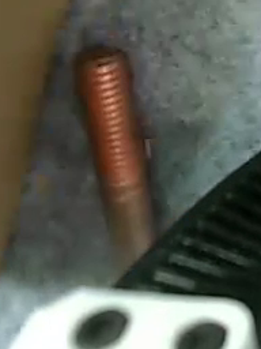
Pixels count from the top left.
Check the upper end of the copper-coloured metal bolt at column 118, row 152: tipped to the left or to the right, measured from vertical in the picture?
left
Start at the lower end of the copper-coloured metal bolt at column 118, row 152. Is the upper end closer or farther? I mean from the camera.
closer
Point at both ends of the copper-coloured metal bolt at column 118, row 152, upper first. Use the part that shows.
column 97, row 46 and column 140, row 262
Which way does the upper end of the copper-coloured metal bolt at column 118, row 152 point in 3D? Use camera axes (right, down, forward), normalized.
[-0.20, -0.85, -0.49]
